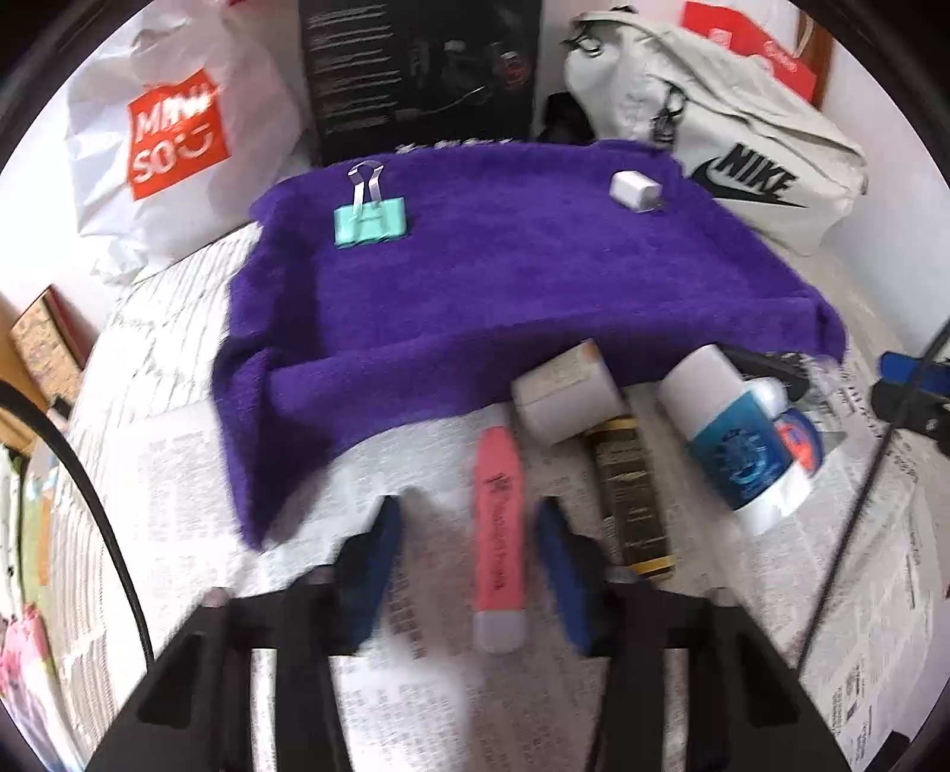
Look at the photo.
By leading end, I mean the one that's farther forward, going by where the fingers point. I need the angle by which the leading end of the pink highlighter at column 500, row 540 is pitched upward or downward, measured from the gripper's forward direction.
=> 48° up
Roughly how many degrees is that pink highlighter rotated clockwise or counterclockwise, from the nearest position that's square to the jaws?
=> 2° CW
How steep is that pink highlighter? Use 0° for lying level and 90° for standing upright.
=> 3°
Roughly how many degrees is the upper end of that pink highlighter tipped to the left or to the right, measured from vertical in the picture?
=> 1° right
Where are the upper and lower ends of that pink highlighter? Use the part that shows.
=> column 500, row 426 and column 498, row 653
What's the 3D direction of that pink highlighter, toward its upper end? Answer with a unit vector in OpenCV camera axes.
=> (0.02, -0.86, 0.52)
